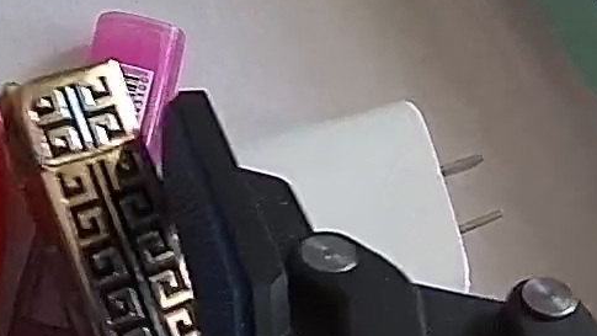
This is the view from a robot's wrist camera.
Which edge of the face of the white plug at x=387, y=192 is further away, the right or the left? right
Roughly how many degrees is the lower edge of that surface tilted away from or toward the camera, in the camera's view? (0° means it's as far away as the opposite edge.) 15 degrees toward
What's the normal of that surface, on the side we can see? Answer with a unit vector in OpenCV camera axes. [0.19, -0.27, -0.94]
